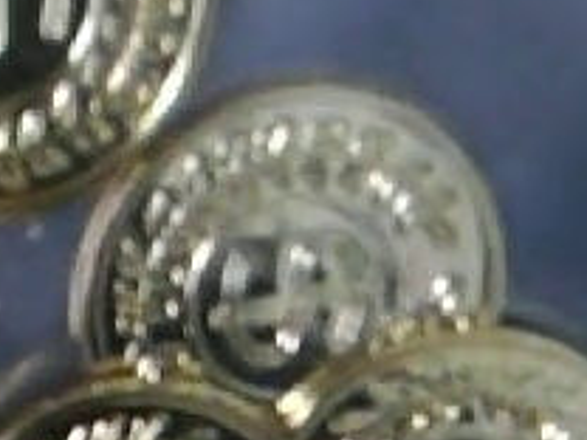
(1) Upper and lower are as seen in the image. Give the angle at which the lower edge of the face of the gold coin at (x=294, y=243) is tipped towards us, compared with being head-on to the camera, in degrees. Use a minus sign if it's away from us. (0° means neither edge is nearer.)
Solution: -11
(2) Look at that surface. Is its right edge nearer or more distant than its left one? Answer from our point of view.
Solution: more distant
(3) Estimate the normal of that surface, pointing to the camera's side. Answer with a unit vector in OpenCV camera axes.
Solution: [0.22, 0.17, -0.96]
